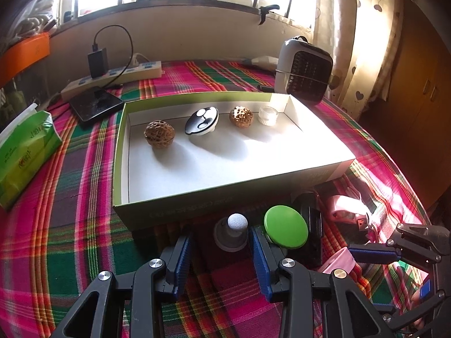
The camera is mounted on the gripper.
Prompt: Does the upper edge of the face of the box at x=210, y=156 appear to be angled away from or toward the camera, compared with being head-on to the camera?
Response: Away from the camera

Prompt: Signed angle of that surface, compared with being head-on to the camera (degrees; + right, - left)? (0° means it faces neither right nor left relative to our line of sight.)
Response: 7

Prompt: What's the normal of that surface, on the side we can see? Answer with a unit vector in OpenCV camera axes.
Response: [0.15, -0.66, -0.73]

